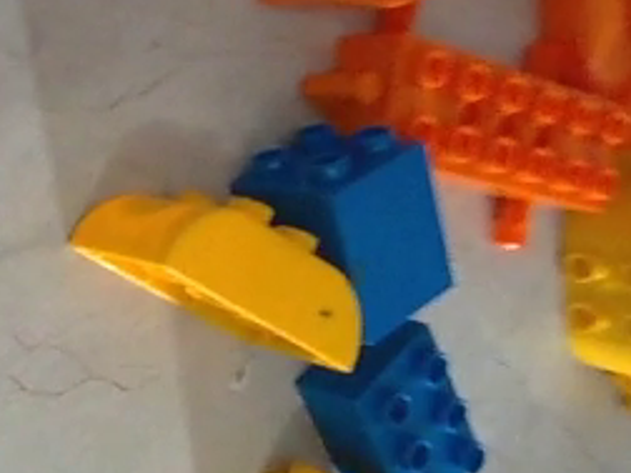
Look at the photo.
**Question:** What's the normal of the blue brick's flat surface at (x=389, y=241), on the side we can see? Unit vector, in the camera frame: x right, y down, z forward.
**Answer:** (0.74, 0.12, -0.66)

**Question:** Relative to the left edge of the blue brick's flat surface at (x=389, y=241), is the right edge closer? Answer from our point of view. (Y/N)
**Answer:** N

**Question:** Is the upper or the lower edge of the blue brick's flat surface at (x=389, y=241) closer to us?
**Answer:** the upper edge

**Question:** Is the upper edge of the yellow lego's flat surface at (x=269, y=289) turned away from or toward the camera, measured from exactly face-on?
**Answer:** toward

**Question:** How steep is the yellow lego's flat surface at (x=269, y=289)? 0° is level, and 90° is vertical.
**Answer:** 1°

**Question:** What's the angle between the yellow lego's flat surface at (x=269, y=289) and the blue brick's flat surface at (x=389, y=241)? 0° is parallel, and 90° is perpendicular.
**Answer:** 0°

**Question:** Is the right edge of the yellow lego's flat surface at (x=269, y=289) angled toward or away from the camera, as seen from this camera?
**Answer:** away

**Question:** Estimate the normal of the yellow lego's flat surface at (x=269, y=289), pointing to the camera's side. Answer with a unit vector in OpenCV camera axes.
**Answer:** (0.75, 0.12, -0.65)

